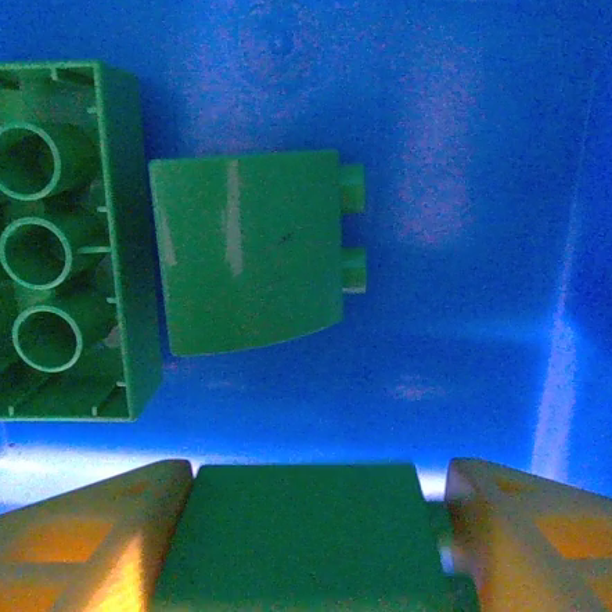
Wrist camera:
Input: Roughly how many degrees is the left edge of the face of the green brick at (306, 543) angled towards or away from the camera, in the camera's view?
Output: Away from the camera by 1°
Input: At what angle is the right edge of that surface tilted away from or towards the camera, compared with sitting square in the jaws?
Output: Away from the camera by 1°
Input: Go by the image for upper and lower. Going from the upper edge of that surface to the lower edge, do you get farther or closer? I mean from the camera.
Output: Closer
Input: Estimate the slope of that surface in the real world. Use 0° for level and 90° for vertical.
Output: 81°
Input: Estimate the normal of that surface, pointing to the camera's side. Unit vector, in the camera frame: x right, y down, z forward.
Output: (-0.01, -0.90, -0.44)
